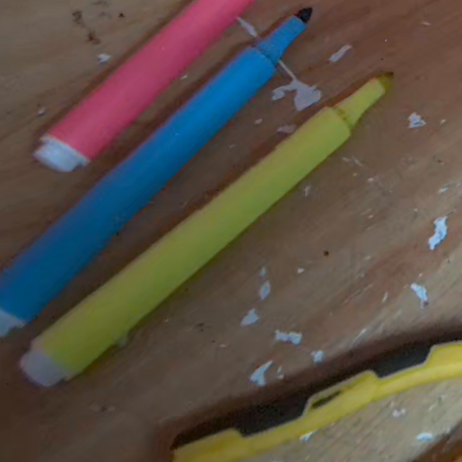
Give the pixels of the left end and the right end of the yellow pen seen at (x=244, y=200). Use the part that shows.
(x=31, y=379) and (x=391, y=76)
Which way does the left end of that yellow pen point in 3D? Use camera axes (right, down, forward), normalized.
[-0.74, 0.67, -0.05]
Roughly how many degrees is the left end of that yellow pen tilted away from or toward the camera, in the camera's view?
toward the camera by 5°
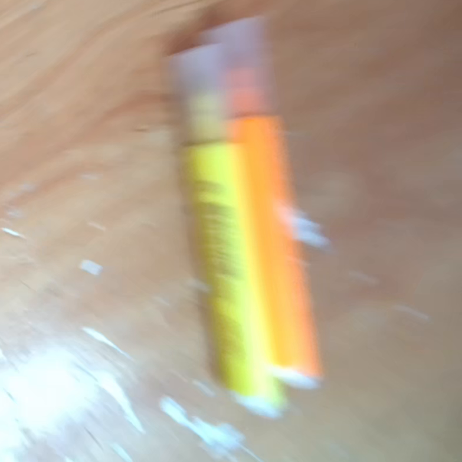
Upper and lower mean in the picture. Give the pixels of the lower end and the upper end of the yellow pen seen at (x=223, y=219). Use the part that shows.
(x=258, y=414) and (x=192, y=48)
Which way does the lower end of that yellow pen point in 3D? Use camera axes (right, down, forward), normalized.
[0.12, 0.98, 0.19]
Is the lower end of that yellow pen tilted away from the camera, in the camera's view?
yep
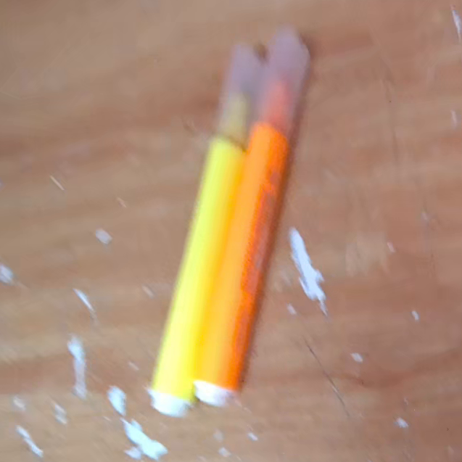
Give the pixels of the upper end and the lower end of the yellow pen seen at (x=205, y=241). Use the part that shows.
(x=251, y=47) and (x=163, y=414)
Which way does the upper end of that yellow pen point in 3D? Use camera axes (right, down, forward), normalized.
[0.25, -0.92, 0.31]
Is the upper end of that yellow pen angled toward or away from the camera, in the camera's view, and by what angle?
away from the camera by 18°
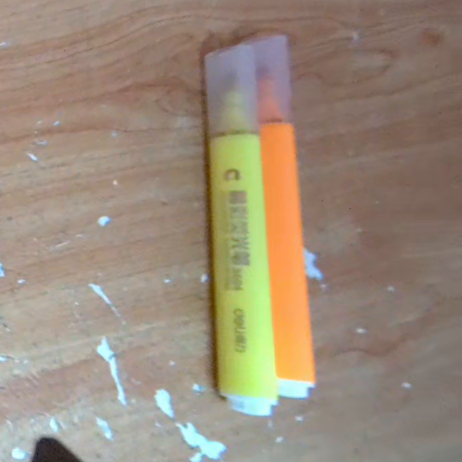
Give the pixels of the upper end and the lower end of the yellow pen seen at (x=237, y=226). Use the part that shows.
(x=228, y=47) and (x=247, y=414)
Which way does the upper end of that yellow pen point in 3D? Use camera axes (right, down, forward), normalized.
[-0.02, -0.99, 0.17]
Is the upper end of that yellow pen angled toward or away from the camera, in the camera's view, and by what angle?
away from the camera by 11°
